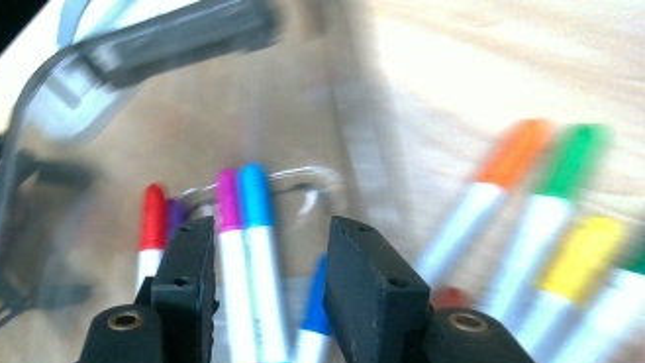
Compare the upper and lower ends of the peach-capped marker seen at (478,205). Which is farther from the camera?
upper

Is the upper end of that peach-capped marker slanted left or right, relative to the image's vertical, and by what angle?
right by 36 degrees

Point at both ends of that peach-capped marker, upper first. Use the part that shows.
(542,119) and (423,280)

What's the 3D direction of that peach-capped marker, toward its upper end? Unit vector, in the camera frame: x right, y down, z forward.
x=0.58, y=-0.77, z=0.26

